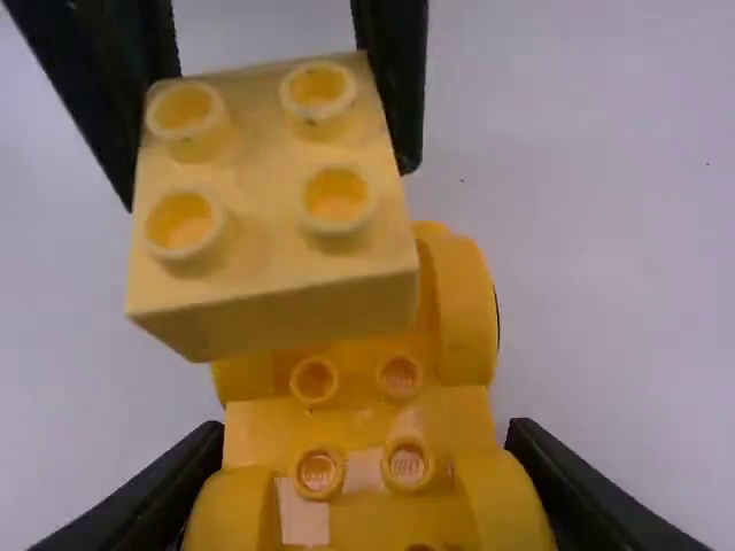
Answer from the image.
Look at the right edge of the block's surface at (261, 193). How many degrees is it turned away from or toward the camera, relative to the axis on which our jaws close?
1° toward
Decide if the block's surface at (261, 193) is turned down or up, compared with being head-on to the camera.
up
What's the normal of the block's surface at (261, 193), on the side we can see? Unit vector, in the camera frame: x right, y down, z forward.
[-0.03, -0.39, -0.92]
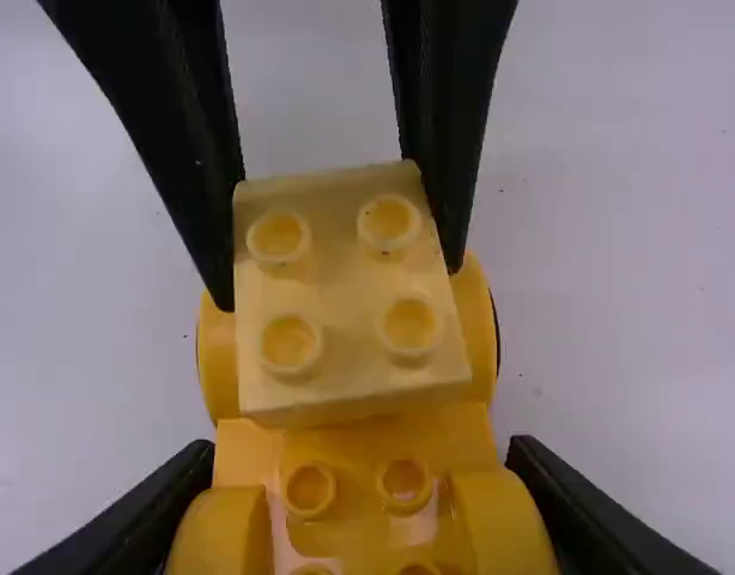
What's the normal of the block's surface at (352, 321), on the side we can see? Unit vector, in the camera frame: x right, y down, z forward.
[0.01, -0.25, -0.97]
